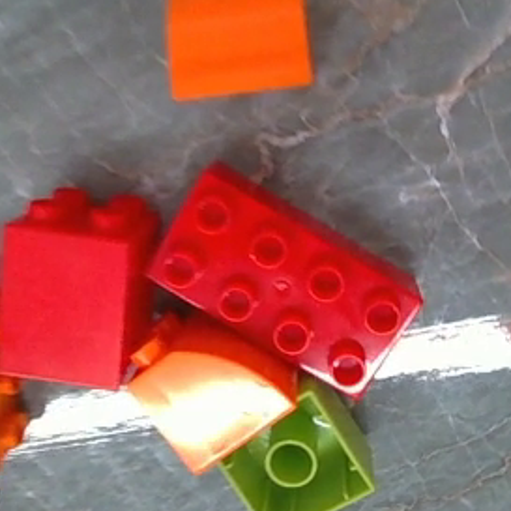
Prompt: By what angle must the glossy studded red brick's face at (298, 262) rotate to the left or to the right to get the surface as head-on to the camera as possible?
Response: turn it 1 degree right

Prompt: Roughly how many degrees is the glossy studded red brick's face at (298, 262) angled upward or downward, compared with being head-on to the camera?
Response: 13 degrees down

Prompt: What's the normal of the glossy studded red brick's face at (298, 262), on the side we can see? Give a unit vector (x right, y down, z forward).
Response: [-0.08, 0.21, -0.97]

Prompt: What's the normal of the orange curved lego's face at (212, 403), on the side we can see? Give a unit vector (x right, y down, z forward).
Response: [-0.12, 0.24, -0.96]

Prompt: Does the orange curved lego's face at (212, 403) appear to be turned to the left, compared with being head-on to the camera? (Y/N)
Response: Y

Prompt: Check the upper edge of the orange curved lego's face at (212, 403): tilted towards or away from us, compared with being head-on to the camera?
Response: towards

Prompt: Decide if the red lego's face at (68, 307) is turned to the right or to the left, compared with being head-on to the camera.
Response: left

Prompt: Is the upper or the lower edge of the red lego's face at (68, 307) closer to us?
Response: upper

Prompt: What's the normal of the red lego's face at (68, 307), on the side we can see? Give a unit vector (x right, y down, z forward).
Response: [-0.09, 0.27, -0.96]

